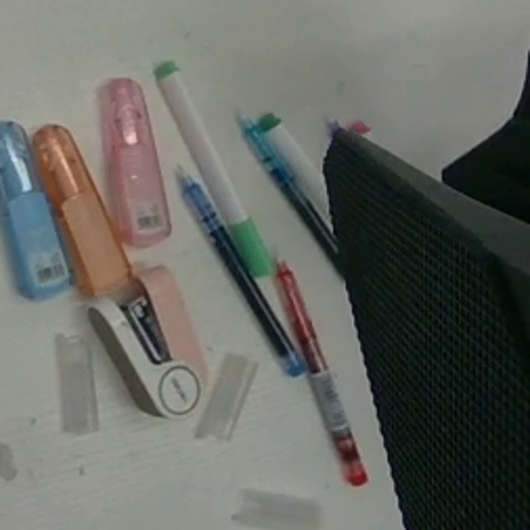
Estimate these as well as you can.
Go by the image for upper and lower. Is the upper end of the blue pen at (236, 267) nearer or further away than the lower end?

nearer

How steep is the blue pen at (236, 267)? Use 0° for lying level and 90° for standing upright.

0 degrees

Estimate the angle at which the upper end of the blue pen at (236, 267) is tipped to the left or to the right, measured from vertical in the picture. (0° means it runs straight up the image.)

left by 30 degrees

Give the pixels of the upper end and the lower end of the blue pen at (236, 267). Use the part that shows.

(179, 168) and (298, 374)

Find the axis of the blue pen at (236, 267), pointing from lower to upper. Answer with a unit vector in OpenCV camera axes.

(-0.49, -0.85, -0.21)

